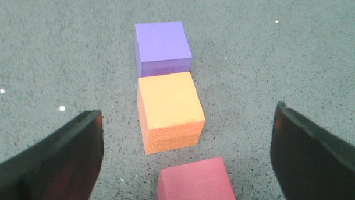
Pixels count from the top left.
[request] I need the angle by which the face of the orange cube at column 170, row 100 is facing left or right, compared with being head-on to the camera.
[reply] Right by 6 degrees
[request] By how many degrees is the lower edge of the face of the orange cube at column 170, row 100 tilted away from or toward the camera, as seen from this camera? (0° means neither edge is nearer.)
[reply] Toward by 30 degrees
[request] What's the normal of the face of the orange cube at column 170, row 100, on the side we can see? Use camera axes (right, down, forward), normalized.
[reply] [0.11, -0.51, -0.85]
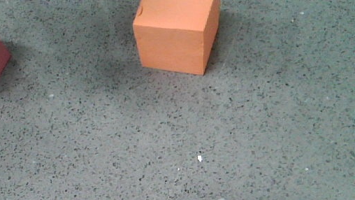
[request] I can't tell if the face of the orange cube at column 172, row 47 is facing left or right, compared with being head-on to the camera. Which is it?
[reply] Left
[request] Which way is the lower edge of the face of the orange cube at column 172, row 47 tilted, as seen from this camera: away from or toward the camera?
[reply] Away
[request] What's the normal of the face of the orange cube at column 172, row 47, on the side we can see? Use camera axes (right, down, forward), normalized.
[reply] [-0.24, 0.84, -0.49]
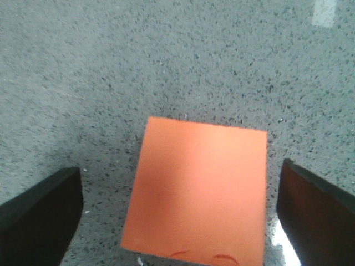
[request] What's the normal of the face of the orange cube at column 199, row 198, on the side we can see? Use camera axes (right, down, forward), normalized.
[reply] [-0.11, -0.32, -0.94]
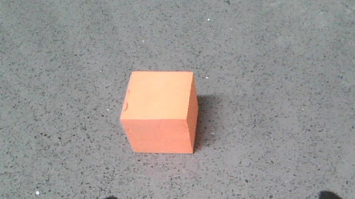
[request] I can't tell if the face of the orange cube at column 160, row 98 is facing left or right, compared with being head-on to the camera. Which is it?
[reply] Left
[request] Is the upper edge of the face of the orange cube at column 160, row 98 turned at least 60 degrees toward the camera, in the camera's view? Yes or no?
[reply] No
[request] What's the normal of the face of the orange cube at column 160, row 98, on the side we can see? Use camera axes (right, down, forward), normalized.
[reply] [-0.13, -0.64, -0.76]
